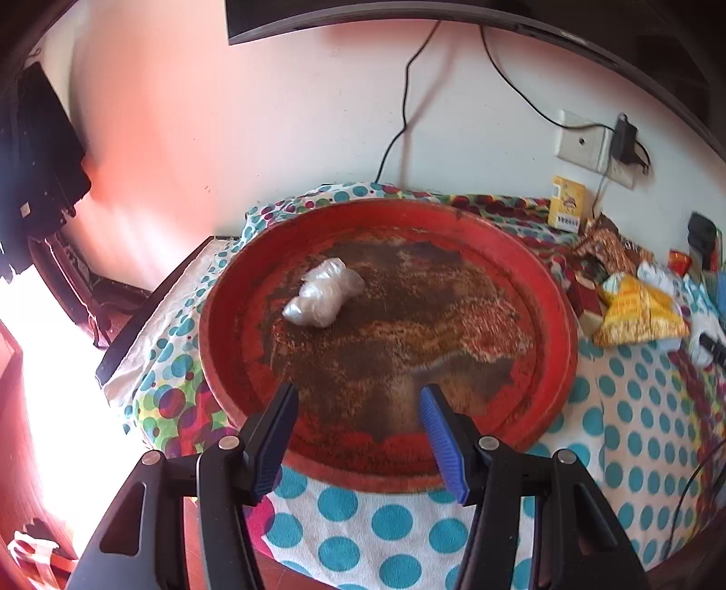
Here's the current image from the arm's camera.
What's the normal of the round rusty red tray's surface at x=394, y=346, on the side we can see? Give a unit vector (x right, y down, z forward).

x=-0.03, y=-0.73, z=-0.68

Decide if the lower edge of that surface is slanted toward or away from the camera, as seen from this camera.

toward

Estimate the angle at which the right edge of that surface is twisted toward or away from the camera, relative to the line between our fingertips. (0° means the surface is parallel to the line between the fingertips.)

toward by 3°

